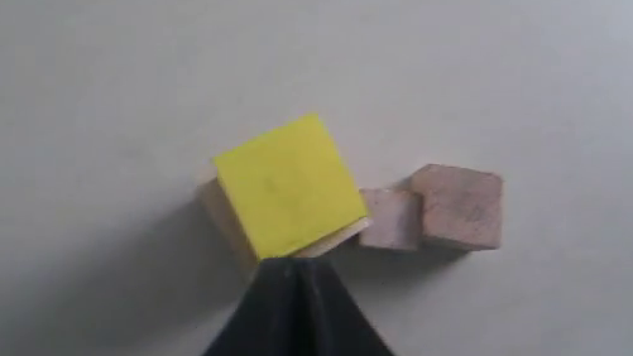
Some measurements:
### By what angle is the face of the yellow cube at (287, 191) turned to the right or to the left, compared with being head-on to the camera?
5° to the right

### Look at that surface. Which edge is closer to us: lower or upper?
the lower edge

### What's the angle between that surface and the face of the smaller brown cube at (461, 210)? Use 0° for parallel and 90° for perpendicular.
1°

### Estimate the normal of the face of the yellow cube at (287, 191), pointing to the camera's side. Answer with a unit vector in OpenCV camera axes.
(0.13, -0.20, -0.97)

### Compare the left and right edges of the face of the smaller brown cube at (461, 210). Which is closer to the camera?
the left edge

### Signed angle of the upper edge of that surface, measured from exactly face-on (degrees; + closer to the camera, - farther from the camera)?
-9

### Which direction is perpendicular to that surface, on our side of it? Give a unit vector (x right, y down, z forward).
(0.11, -0.20, -0.97)

